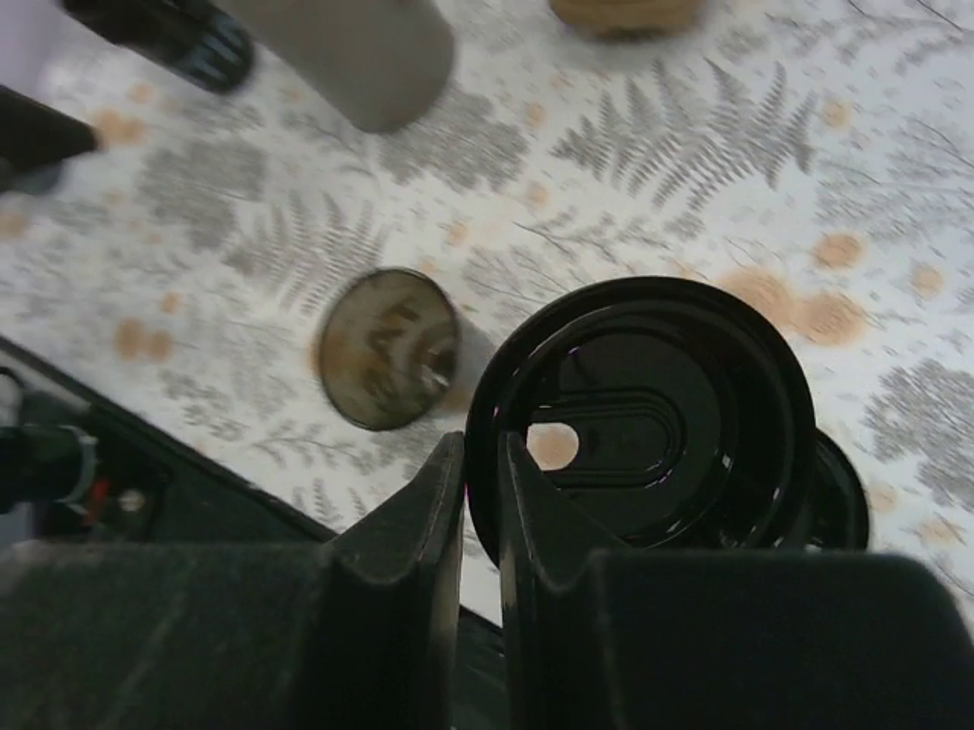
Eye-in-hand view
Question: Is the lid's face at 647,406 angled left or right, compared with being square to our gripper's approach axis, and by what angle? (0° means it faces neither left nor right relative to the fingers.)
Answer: 4° right.

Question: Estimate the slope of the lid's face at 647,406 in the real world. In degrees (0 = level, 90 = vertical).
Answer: 39°.

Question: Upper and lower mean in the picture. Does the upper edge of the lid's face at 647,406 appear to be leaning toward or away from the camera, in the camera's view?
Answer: Toward.

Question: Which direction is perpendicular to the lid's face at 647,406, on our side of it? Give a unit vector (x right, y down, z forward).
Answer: (0.05, 0.40, -0.92)

